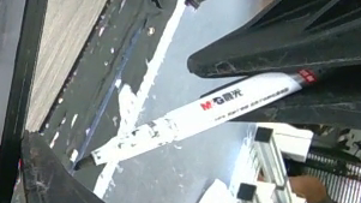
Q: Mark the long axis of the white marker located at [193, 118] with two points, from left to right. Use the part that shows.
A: [87, 162] and [312, 67]
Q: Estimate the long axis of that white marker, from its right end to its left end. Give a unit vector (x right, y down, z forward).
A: x=-0.85, y=0.37, z=-0.38
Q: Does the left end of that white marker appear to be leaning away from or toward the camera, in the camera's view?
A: Toward.
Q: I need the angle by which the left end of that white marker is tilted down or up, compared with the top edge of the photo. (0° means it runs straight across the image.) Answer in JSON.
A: {"direction": "down", "degrees": 23}
